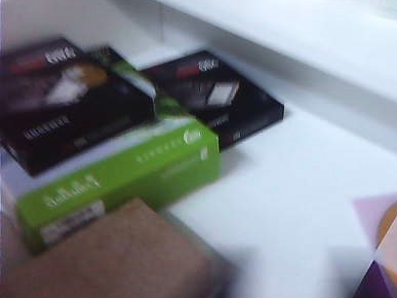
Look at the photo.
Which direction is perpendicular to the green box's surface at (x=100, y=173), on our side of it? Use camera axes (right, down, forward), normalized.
(-0.03, -0.72, -0.70)
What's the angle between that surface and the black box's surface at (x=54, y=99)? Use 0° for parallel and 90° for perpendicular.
2°
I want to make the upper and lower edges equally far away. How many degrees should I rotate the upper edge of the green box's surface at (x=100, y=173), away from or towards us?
turn it 44° towards us
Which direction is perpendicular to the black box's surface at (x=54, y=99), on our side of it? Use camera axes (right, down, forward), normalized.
(-0.05, -0.73, -0.68)
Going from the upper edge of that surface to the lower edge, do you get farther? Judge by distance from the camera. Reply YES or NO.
NO
